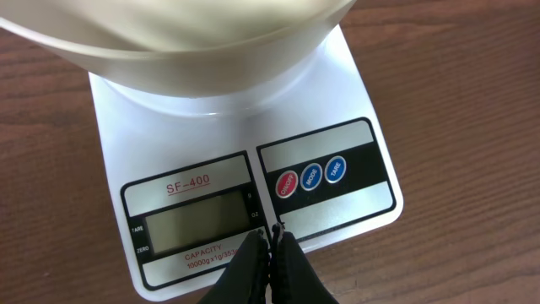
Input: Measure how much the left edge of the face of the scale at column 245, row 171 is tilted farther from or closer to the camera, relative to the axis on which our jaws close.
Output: 6 degrees closer to the camera
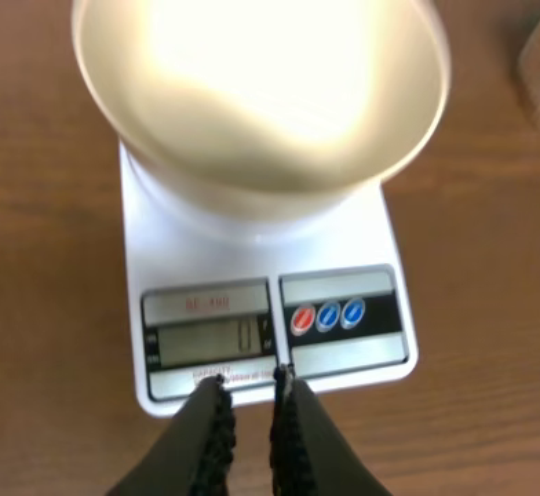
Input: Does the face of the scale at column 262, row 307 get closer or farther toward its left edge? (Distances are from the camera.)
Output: Closer
